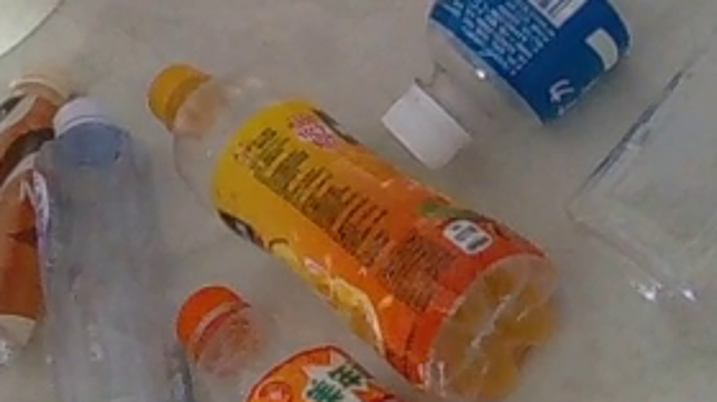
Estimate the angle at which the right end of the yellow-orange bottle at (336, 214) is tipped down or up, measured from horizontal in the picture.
down by 38 deg
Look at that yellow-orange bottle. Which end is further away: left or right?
the left end
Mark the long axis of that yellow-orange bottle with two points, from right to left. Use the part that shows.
(527, 364) and (159, 74)
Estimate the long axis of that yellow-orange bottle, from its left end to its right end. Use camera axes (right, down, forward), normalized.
x=0.63, y=0.46, z=-0.63
